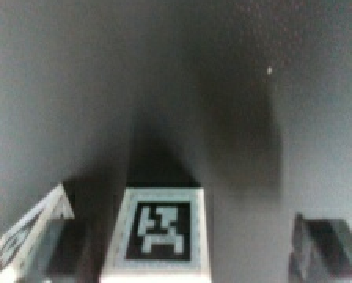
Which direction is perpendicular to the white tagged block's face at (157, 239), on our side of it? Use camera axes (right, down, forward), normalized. [0.00, -0.93, -0.36]
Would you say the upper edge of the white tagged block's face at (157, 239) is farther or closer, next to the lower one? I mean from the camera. farther
